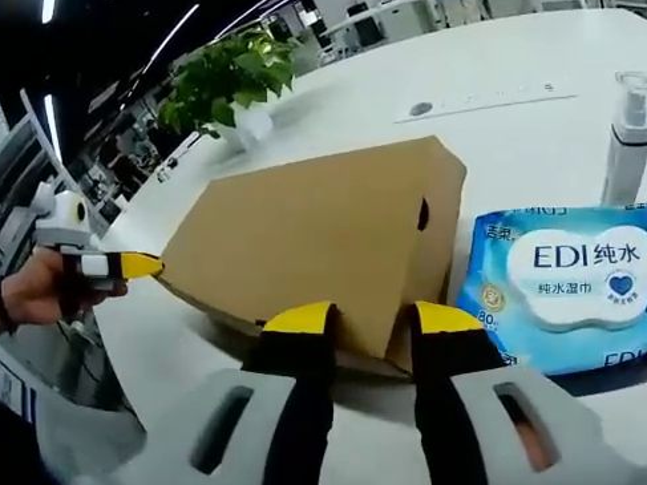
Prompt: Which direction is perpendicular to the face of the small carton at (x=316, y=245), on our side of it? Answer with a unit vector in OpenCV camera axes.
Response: (-0.53, -0.51, -0.68)

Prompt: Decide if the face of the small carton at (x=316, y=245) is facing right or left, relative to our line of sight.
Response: Left.

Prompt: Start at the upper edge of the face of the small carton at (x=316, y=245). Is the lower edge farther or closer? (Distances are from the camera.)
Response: Closer.

